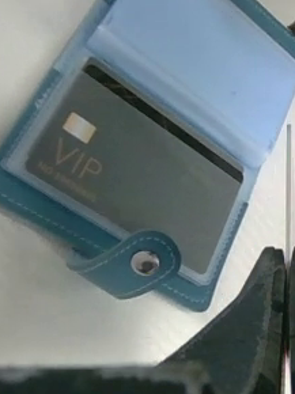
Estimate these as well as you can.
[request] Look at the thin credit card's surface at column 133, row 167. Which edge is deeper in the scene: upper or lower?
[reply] upper
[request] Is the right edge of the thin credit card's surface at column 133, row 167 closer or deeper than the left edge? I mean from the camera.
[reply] deeper
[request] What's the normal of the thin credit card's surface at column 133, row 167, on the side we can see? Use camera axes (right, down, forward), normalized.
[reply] [0.44, -0.19, -0.88]
